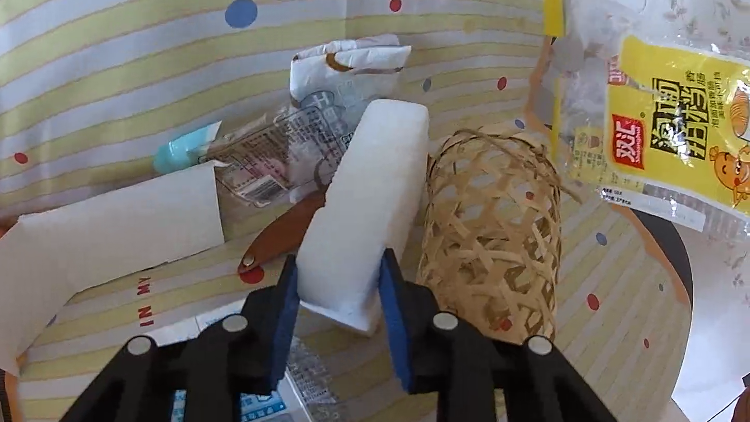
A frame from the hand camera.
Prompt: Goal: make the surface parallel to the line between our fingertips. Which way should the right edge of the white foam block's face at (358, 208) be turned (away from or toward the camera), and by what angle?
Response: Turn it 9° away from the camera.

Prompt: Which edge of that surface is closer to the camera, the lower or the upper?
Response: Lower.

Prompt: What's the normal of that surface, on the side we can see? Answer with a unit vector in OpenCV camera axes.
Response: x=-0.05, y=-0.43, z=-0.90

